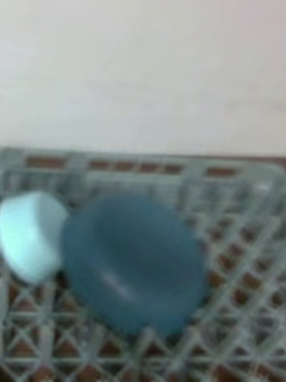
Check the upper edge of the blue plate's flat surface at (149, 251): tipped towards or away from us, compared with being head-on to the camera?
away
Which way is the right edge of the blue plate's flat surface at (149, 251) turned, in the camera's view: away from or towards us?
away
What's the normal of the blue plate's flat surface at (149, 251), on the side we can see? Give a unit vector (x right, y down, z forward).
x=0.44, y=-0.63, z=-0.64
